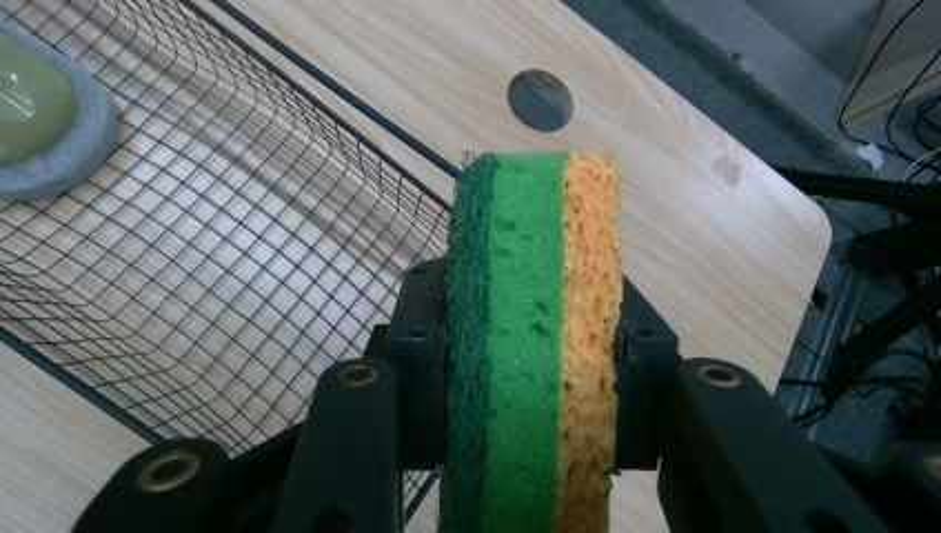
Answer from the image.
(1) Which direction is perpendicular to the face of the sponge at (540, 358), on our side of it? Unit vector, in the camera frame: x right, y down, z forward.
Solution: [0.07, -0.13, -0.99]
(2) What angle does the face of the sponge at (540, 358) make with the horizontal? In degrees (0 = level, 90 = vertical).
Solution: 12 deg.
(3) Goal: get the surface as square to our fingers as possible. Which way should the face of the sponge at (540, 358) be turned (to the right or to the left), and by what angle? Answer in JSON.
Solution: {"turn": "left", "degrees": 4}
